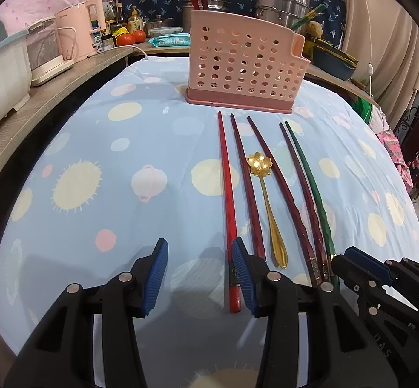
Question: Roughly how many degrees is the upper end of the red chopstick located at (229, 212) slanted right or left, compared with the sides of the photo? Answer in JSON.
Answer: {"direction": "left", "degrees": 4}

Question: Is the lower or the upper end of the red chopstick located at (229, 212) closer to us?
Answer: the lower end

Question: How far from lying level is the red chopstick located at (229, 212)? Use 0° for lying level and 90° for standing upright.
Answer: 0 degrees

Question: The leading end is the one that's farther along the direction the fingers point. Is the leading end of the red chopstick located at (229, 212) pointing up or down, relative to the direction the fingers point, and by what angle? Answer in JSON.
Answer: {"direction": "up", "degrees": 41}

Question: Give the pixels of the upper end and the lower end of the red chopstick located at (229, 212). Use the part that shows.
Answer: (219, 111) and (233, 313)

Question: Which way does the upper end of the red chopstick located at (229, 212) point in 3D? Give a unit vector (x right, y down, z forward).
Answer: [-0.01, -0.83, 0.55]

